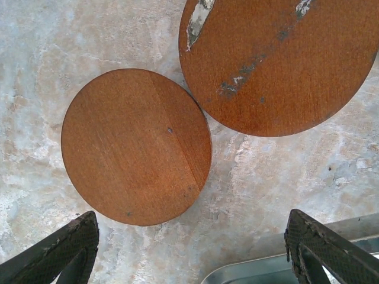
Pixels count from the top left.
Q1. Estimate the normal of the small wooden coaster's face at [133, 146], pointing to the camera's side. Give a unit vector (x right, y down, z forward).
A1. (-0.16, 0.16, -0.98)

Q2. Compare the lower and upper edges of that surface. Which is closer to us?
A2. the upper edge

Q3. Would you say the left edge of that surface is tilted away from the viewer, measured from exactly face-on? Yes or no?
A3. yes

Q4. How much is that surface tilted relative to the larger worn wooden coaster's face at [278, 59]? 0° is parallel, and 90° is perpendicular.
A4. 6°

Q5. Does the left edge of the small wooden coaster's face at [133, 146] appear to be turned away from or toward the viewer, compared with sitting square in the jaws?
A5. away from the viewer

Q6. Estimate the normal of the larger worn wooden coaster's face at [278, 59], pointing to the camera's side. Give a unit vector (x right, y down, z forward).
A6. (-0.16, 0.25, -0.96)

